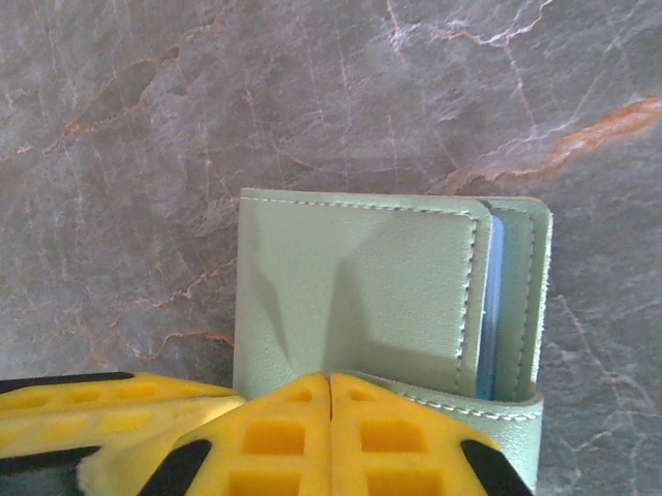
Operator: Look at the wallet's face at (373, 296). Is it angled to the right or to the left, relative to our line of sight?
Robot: to the left
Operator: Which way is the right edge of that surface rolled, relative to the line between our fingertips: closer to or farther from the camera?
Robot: closer to the camera
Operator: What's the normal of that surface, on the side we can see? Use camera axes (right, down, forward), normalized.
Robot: x=-0.51, y=0.04, z=-0.86
